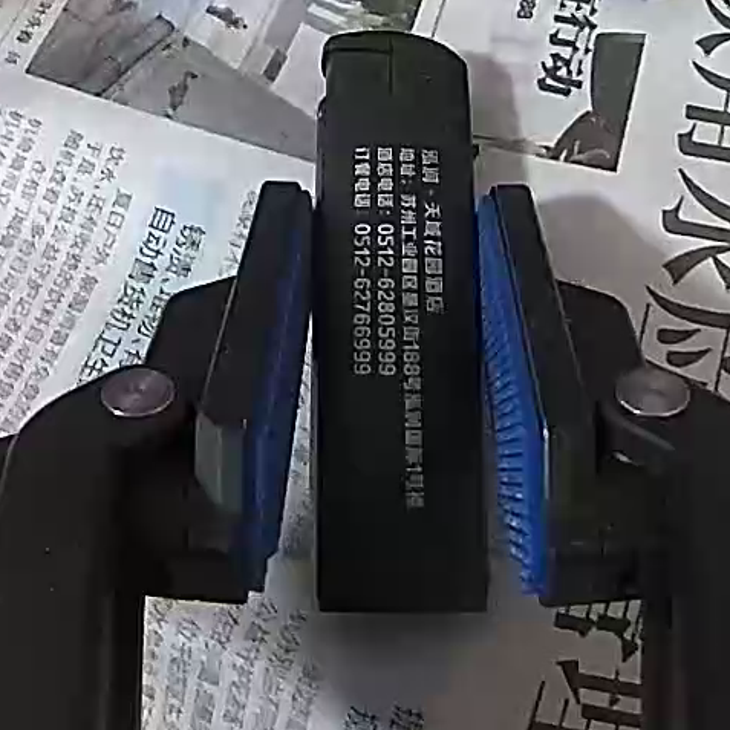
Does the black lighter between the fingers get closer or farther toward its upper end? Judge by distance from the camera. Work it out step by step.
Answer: Ends: upper (395, 34); lower (401, 612)
Axis, lower to upper (right, down, forward): [0.00, -0.98, 0.18]
Result: farther
